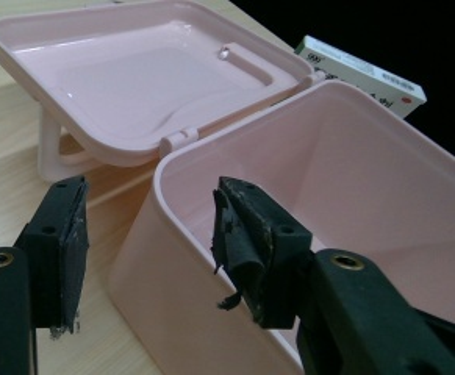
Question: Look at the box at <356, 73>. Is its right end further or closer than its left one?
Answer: further

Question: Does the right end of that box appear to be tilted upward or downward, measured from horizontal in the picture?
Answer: down

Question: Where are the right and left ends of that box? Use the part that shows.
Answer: <422, 104> and <299, 44>

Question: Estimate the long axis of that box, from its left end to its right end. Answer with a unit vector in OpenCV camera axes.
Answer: x=0.86, y=0.47, z=0.20

